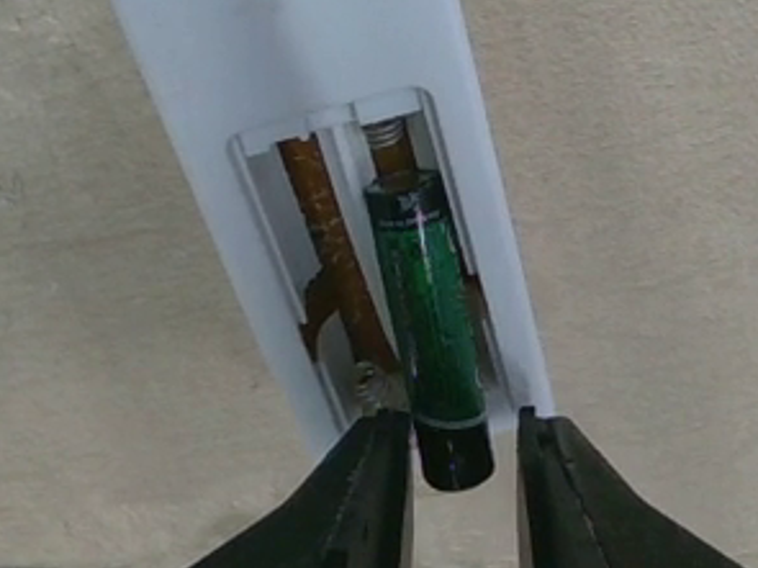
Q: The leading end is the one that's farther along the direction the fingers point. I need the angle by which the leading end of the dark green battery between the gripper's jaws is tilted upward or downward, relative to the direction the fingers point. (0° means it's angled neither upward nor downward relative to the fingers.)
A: Up by 66 degrees.
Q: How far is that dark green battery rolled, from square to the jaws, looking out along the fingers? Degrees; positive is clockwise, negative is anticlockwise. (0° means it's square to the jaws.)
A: -9
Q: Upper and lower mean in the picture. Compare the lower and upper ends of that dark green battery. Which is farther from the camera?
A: Lower.
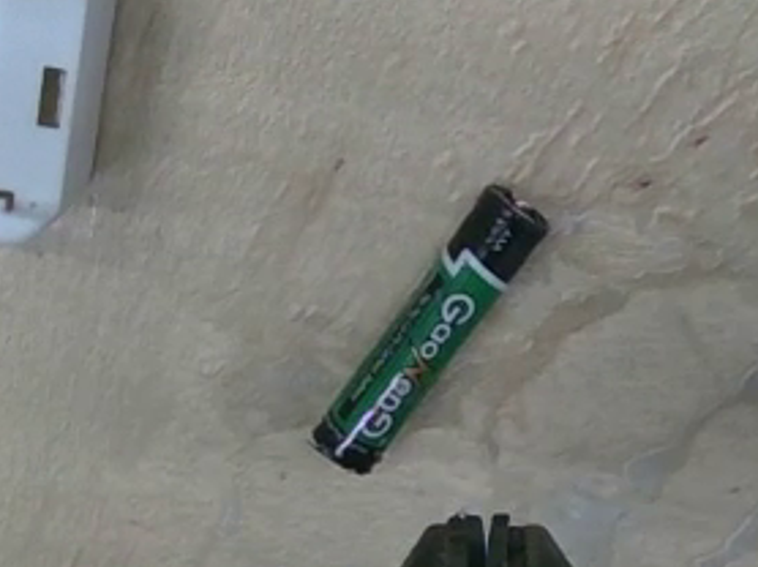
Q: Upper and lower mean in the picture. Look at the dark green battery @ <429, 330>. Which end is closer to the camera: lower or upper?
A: Upper.
